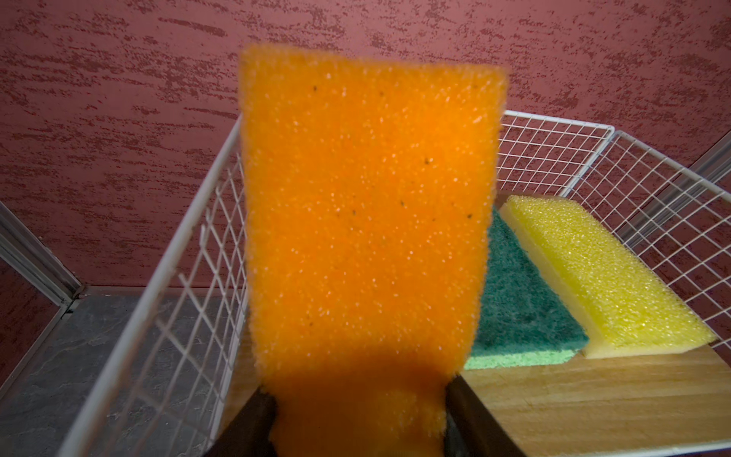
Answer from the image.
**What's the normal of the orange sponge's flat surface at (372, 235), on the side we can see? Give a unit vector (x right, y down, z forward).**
x=0.08, y=0.16, z=-0.98

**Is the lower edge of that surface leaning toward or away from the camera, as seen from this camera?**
Away from the camera

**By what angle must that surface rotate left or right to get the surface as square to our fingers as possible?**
Turn it 4° left

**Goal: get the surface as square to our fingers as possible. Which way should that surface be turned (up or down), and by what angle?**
Turn it 18° down

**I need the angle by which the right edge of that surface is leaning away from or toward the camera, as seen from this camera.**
7° away from the camera

